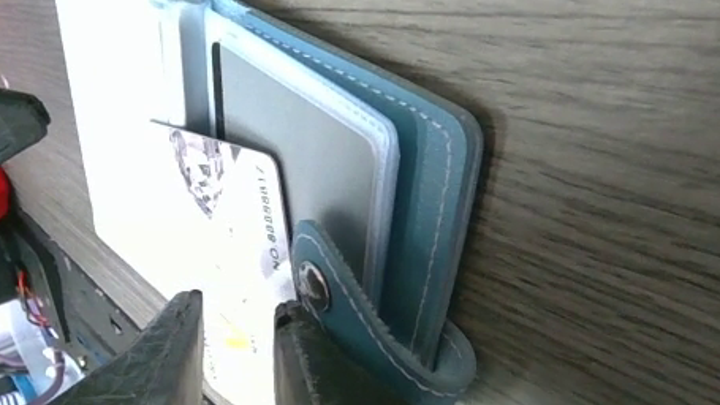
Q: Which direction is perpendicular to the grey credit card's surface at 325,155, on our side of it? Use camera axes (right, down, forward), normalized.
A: [-0.76, 0.34, -0.56]
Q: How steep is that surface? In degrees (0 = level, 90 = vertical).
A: 2°
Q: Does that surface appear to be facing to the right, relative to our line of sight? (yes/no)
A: no
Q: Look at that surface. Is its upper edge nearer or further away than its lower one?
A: nearer
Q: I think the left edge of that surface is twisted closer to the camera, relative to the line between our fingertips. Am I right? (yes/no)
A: no
